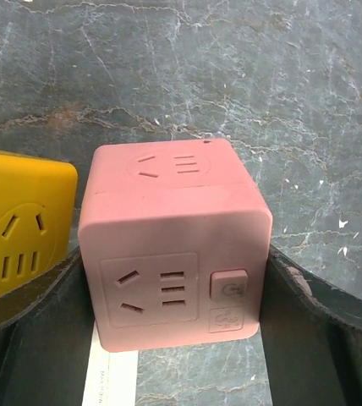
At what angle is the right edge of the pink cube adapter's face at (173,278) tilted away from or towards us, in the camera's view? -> Away from us by 6 degrees.
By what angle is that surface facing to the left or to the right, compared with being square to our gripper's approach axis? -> To the right by 6 degrees.
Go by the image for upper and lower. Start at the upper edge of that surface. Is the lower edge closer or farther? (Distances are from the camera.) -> Farther.
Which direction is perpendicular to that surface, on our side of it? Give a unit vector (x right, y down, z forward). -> x=0.10, y=0.45, z=-0.89
